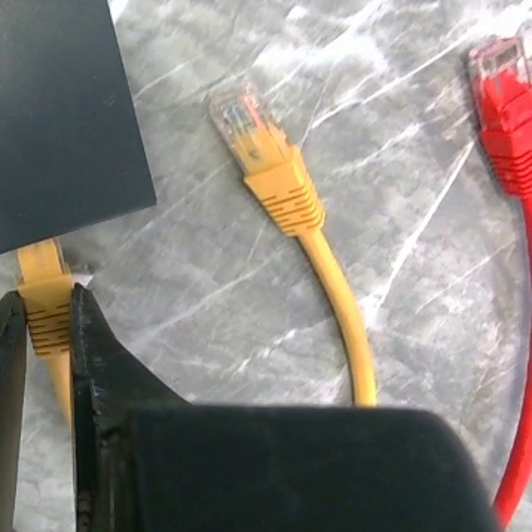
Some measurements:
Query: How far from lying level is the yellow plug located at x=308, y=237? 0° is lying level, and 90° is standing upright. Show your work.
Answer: Ends: lower x=391, y=398; upper x=232, y=91
Axis, upper to lower (right, down, forward): (0.39, 0.73, 0.57)
Up: (0.43, 0.32, -0.85)
Result: 5 degrees.
